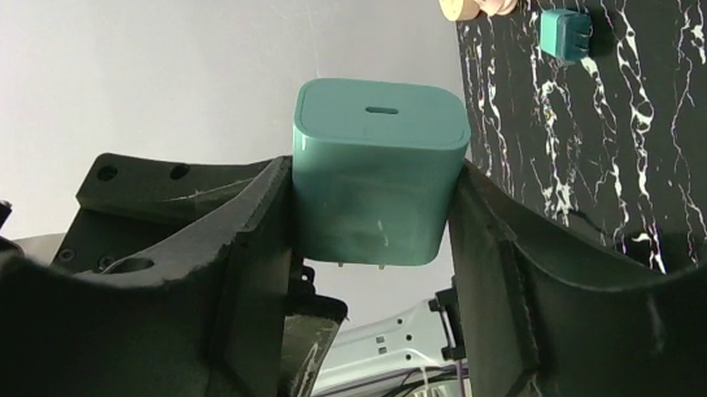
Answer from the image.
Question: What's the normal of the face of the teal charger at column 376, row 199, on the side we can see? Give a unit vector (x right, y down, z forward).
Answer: x=-0.04, y=0.69, z=-0.73

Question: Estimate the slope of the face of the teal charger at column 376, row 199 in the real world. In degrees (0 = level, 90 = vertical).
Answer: 75°

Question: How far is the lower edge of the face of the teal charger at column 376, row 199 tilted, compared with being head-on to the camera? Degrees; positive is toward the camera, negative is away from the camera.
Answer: -43

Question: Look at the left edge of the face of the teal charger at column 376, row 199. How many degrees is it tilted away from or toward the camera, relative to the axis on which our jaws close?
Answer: 0°

